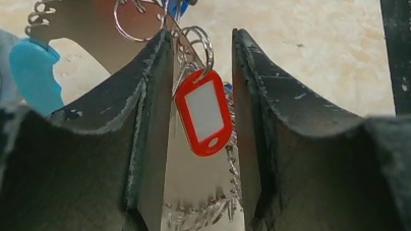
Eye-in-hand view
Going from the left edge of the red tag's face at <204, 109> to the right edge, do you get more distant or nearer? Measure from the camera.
More distant.
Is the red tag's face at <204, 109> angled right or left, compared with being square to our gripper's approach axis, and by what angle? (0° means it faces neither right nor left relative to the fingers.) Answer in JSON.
{"direction": "right", "degrees": 20}
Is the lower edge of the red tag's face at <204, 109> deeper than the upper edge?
Yes.
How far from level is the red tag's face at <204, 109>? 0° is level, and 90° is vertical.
71 degrees.
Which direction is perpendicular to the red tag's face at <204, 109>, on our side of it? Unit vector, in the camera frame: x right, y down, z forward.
[0.29, 0.55, -0.78]
